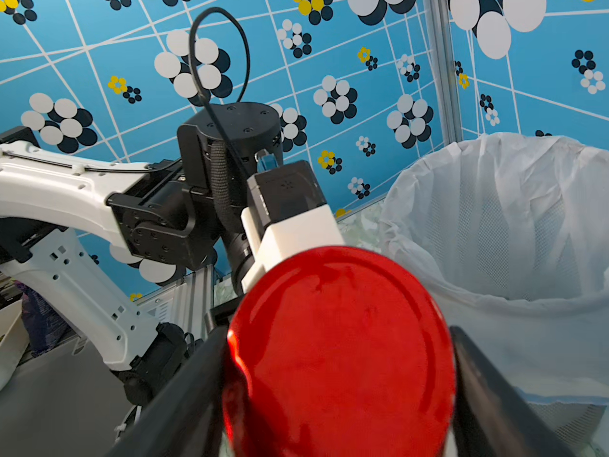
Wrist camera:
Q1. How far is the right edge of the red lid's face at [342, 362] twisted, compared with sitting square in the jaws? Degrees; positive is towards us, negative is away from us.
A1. 3

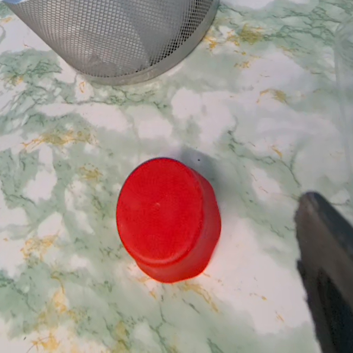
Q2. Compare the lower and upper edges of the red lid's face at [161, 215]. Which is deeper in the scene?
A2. The upper edge

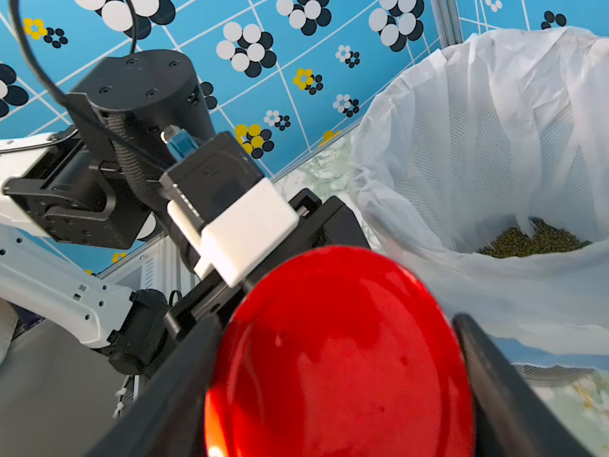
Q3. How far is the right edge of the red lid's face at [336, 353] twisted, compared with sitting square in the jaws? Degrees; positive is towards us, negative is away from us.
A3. 5

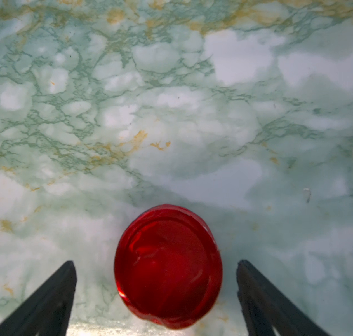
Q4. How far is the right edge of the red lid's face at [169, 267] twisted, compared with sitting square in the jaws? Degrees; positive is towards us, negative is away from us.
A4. 7

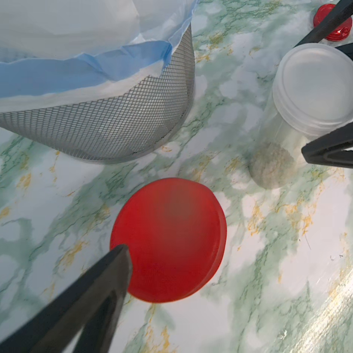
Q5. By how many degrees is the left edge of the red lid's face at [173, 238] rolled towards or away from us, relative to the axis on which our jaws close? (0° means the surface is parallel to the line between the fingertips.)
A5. 7° towards us

